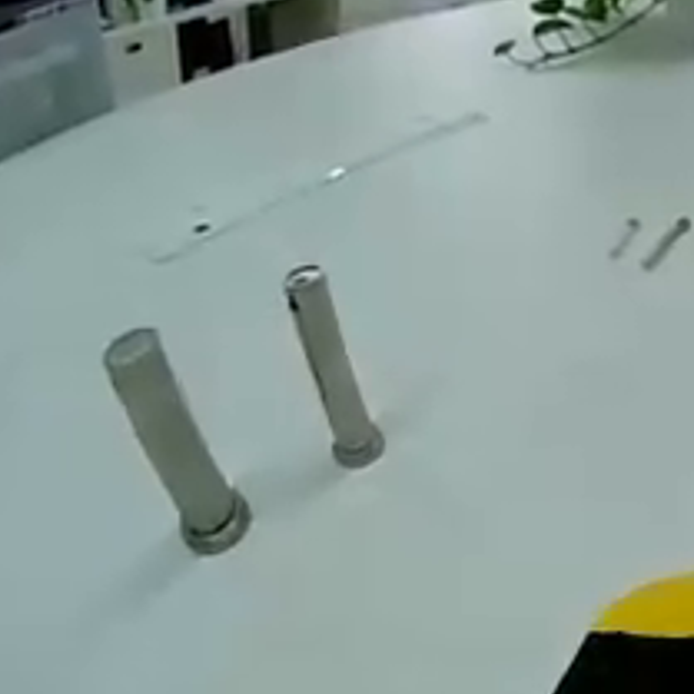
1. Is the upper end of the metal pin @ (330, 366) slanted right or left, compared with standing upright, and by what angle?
0°
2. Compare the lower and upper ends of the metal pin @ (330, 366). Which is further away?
the lower end
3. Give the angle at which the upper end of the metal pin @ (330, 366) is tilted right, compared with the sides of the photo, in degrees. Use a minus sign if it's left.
-18
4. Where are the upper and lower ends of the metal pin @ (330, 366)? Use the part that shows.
(301, 266) and (366, 464)
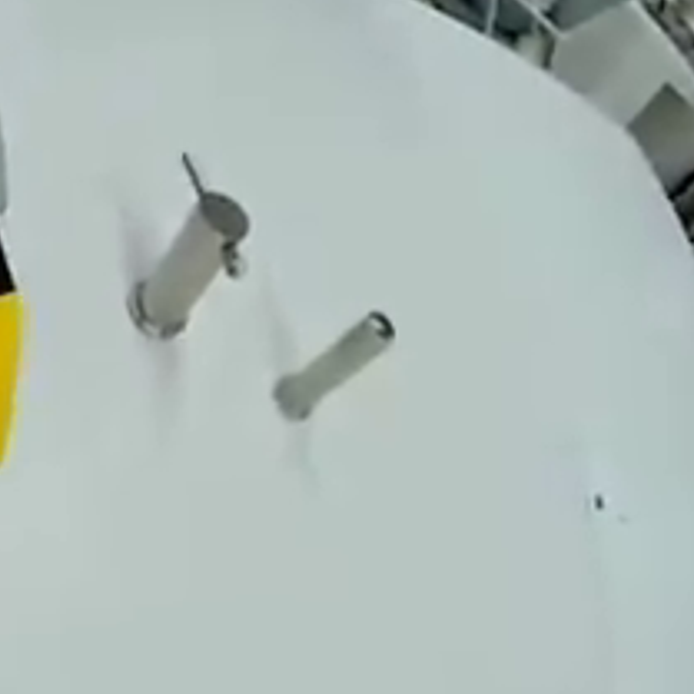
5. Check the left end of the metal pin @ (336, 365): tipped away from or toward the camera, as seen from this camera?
away from the camera
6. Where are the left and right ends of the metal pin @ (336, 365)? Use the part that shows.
(281, 408) and (390, 321)
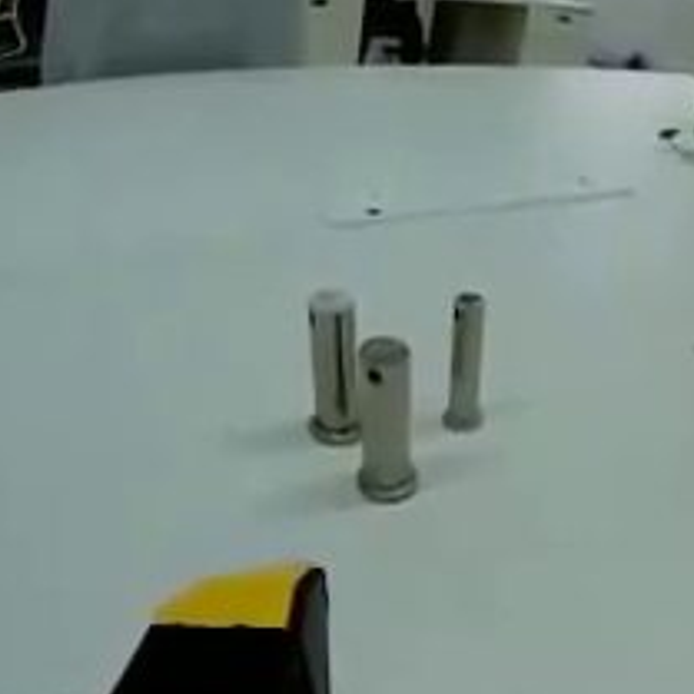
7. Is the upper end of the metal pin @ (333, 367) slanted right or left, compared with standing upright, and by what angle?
1° right
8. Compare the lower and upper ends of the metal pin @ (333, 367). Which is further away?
the lower end
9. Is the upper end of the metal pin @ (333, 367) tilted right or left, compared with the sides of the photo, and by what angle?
1° left
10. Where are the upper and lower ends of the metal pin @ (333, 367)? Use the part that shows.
(332, 290) and (336, 443)
